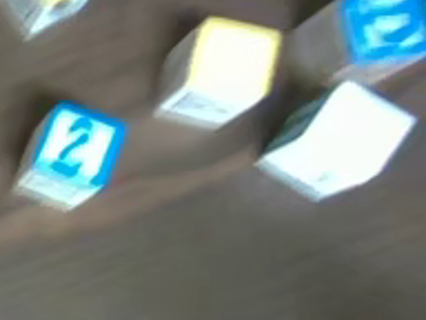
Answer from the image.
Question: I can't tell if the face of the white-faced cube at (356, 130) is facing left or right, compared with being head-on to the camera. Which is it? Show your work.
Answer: Normal (right, down, forward): x=0.43, y=-0.27, z=-0.86
Result: Right.

